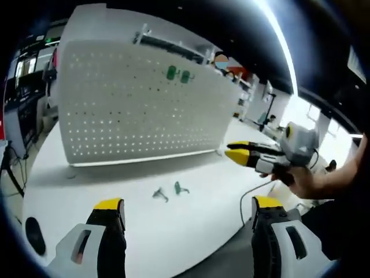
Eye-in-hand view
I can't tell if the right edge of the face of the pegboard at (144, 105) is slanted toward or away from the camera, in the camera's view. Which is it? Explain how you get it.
Normal (right, down, forward): (0.53, 0.50, -0.68)
Result: away from the camera
